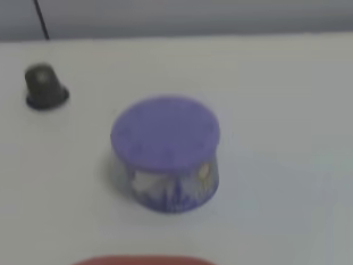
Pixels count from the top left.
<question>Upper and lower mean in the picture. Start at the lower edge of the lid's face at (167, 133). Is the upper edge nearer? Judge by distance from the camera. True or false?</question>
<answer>false</answer>
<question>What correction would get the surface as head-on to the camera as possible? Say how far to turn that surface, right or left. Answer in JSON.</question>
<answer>{"turn": "right", "degrees": 7}</answer>
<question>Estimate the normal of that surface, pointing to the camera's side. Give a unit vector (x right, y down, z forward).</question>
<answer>[-0.08, -0.73, -0.68]</answer>
